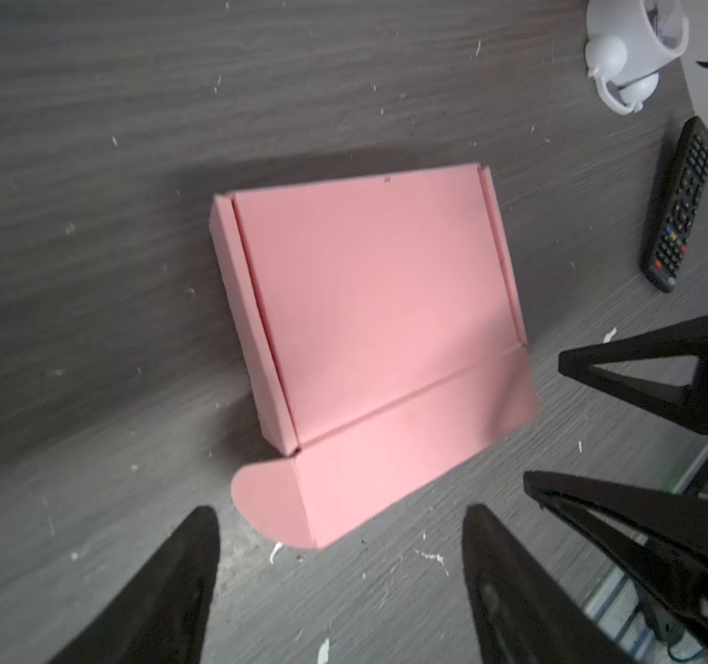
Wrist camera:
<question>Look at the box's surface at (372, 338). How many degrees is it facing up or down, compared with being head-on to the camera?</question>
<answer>2° up</answer>
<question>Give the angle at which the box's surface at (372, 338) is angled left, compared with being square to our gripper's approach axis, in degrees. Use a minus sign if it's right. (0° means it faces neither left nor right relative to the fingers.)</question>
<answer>-29</answer>
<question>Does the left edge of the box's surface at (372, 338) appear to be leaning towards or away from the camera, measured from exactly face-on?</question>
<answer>towards the camera</answer>
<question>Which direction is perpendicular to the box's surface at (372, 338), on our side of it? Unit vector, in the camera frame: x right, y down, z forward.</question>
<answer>(0.47, -0.05, -0.88)</answer>
